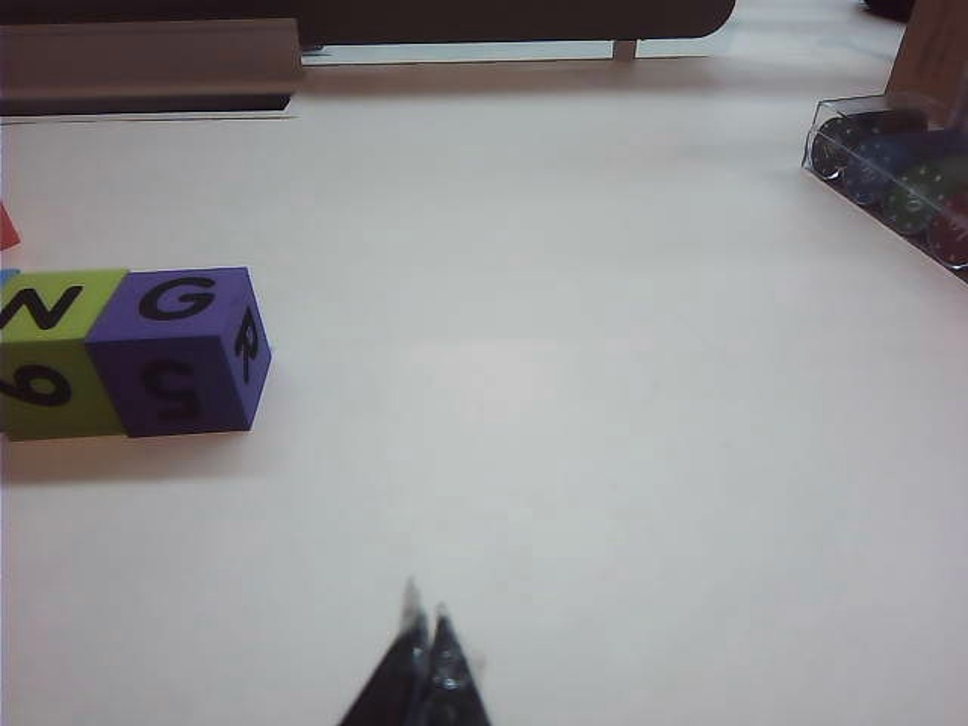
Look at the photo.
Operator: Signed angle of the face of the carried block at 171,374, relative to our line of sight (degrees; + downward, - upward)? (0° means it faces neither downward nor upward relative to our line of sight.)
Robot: 42
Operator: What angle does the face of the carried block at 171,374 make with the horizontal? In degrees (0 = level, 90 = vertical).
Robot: 90°
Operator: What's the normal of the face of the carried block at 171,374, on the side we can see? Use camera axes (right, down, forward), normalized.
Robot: [0.04, 0.63, -0.78]
